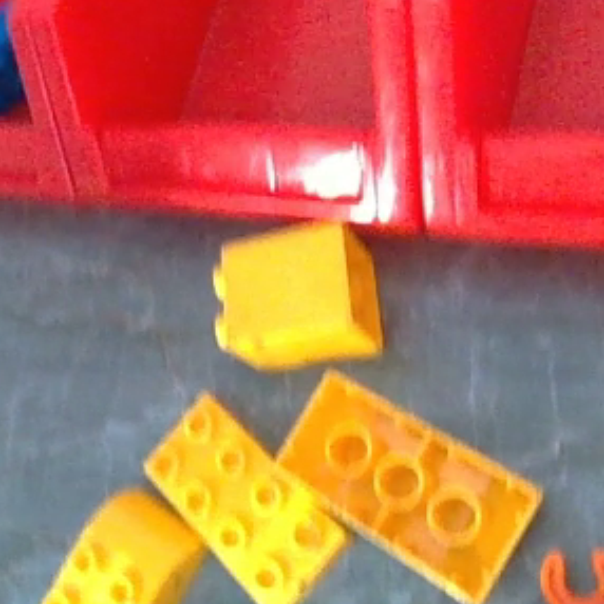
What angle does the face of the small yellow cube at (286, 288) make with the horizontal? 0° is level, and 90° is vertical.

1 deg

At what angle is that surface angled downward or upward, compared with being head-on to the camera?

19 deg upward

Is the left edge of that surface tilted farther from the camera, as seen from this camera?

Yes

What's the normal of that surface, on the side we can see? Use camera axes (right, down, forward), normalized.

[-0.36, -0.29, -0.88]

